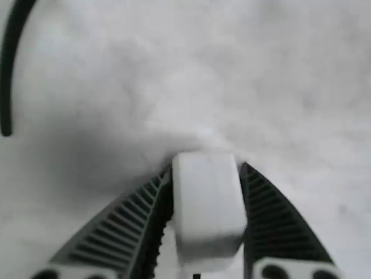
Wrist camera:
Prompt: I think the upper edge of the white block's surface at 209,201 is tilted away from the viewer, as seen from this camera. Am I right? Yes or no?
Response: Yes.

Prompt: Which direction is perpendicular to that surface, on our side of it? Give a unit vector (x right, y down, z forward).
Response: [-0.04, -0.46, -0.88]

